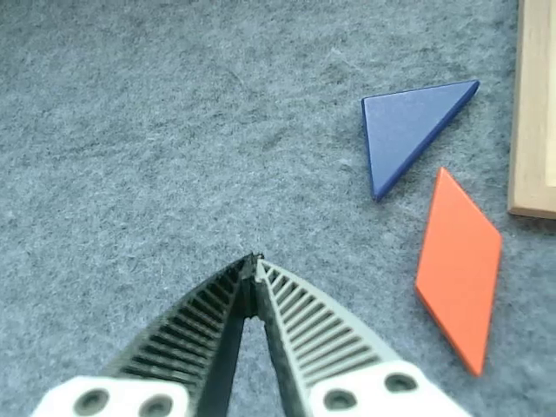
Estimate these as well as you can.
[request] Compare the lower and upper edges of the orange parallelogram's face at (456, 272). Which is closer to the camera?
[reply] lower
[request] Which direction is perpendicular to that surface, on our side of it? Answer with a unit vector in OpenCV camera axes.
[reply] [-0.26, -0.32, -0.91]
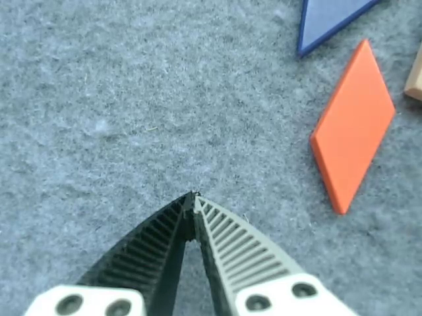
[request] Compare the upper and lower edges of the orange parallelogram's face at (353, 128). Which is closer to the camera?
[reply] lower
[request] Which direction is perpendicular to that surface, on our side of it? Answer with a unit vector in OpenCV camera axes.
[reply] [-0.05, -0.08, -1.00]
